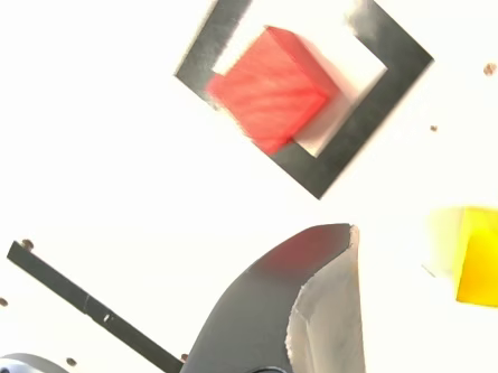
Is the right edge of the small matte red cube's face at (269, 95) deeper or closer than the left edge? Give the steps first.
Normal (right, down, forward): [-0.37, 0.22, -0.90]
Result: closer
